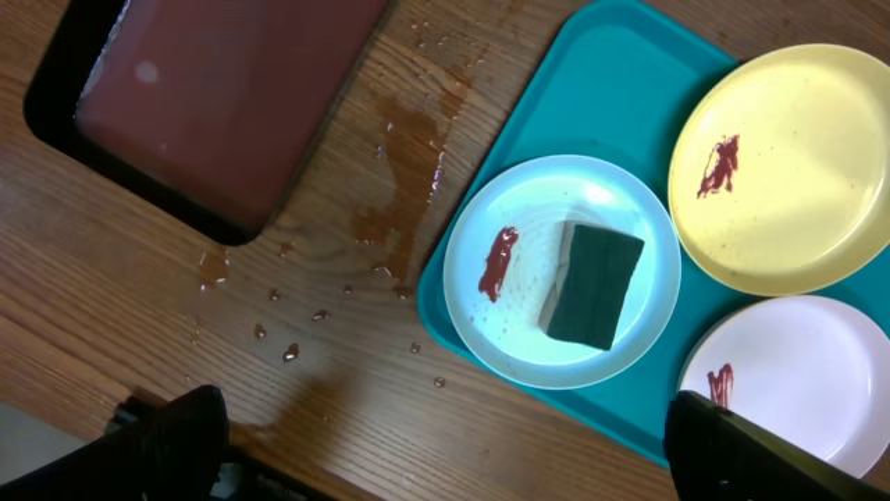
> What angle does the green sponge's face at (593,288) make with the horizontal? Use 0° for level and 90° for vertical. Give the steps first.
Normal (right, down, forward): [0.01, 0.11, -0.99]
Up: [0.01, 0.14, -0.99]
Result: 2°
